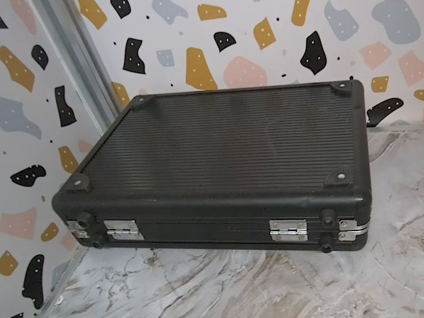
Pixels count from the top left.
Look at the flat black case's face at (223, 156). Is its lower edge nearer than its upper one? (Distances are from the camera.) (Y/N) Y
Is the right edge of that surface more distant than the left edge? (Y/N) N
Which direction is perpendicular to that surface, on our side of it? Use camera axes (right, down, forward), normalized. [-0.26, -0.82, -0.51]
